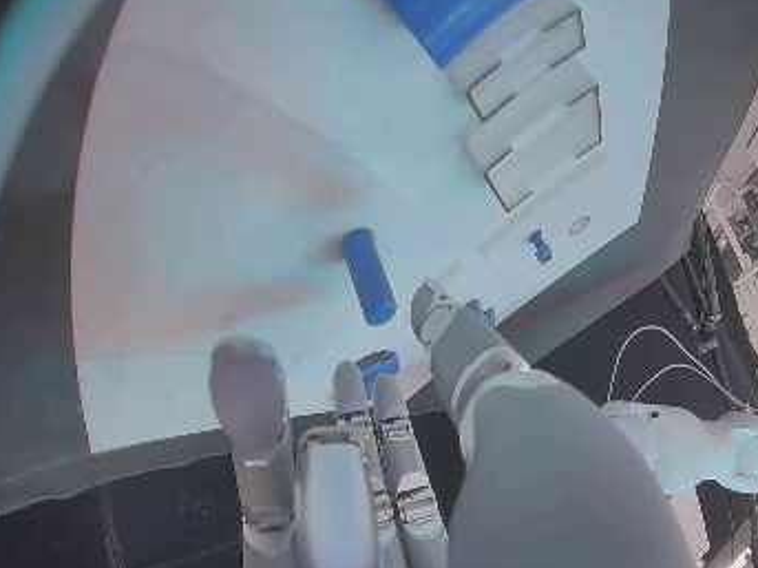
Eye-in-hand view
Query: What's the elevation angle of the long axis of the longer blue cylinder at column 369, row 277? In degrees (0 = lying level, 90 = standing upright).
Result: 87 deg
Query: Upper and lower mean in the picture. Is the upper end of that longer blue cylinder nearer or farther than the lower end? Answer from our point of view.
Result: Farther
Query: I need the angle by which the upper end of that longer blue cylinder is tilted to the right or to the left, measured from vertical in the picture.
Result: Left by 19 deg
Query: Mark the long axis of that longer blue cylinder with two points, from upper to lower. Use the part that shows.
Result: column 353, row 230 and column 385, row 322
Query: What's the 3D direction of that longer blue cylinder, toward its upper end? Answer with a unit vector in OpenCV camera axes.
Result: [-0.34, -0.75, 0.57]
